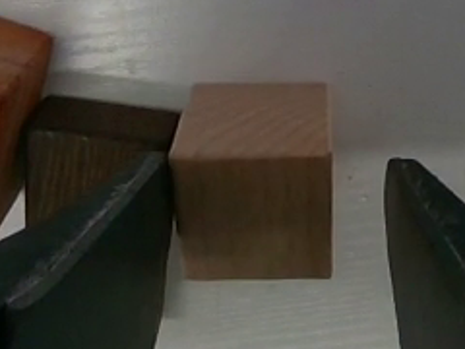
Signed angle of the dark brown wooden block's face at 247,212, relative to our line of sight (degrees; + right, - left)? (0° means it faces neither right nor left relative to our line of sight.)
-5
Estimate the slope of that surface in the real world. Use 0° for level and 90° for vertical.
1 degree
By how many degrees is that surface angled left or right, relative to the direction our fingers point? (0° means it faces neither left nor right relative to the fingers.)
0 degrees
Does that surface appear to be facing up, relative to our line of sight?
no
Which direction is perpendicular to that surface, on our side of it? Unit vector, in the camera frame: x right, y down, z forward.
[-0.10, 0.52, -0.85]
